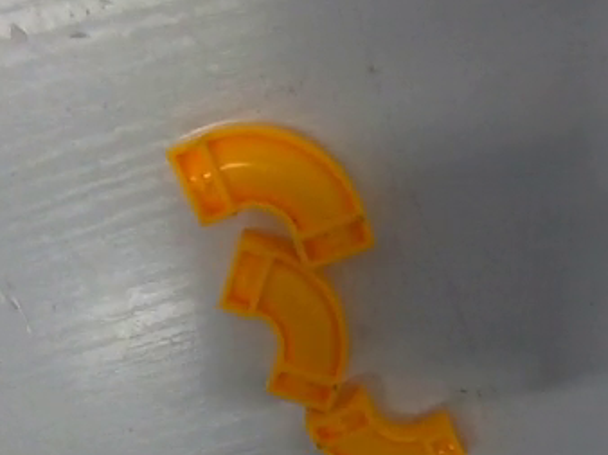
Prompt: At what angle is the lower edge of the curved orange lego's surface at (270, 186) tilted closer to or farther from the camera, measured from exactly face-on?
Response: 12 degrees farther from the camera

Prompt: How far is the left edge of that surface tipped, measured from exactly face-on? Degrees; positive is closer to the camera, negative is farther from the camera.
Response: -2

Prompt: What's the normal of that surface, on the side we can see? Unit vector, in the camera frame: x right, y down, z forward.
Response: x=0.00, y=0.26, z=-0.97

